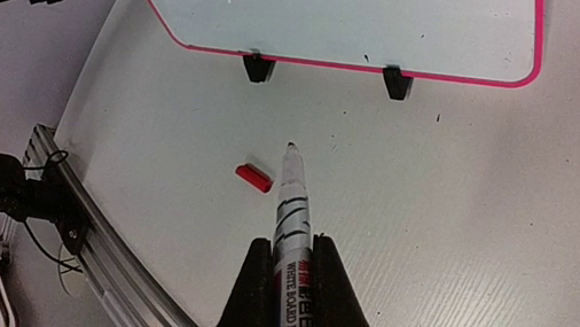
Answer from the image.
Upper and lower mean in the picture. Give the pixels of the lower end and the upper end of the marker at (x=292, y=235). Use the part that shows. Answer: (x=289, y=326) and (x=295, y=144)
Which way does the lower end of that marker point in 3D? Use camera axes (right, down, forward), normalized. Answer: x=-0.02, y=0.48, z=-0.87
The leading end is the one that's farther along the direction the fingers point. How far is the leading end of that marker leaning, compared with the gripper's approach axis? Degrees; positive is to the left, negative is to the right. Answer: -1
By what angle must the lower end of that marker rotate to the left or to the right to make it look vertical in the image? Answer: Turn it 2 degrees to the right
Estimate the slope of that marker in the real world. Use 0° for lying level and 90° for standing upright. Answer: 42 degrees
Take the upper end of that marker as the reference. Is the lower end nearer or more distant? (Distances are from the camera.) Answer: Nearer
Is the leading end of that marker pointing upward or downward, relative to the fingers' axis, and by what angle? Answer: 14 degrees downward
